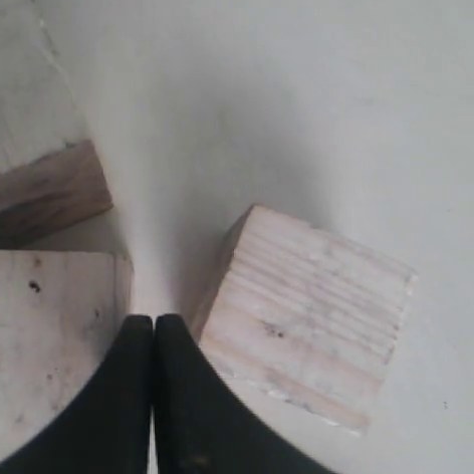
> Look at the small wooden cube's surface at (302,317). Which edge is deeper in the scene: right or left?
right
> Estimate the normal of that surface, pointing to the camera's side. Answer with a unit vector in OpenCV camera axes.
(0.16, -0.17, -0.97)
